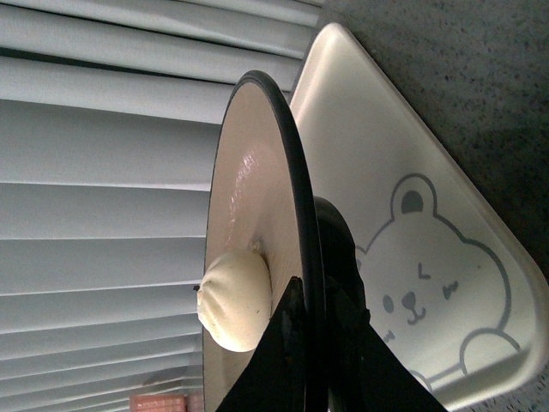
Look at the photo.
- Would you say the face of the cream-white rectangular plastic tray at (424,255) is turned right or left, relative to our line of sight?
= Left.
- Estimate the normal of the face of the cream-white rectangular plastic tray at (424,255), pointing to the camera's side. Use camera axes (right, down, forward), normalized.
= (-0.94, -0.03, -0.34)
